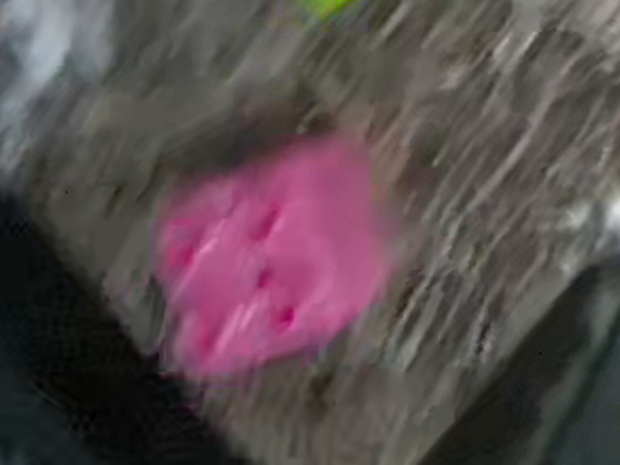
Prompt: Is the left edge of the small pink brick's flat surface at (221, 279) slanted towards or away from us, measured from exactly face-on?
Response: away from us

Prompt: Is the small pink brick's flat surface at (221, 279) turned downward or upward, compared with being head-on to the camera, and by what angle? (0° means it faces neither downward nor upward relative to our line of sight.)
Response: 20 deg downward

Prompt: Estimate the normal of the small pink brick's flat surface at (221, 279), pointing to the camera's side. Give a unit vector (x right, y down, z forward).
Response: [-0.43, 0.29, -0.85]

